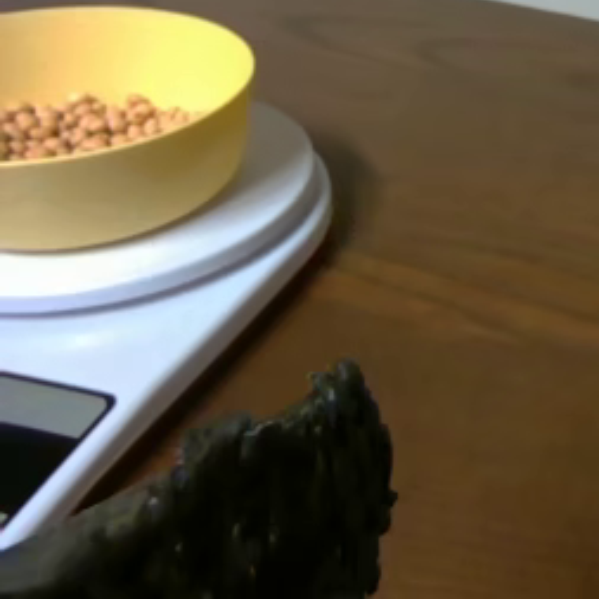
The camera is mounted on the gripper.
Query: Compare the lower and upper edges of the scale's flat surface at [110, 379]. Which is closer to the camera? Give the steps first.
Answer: Normal (right, down, forward): (-0.14, -0.69, -0.71)
Result: Lower
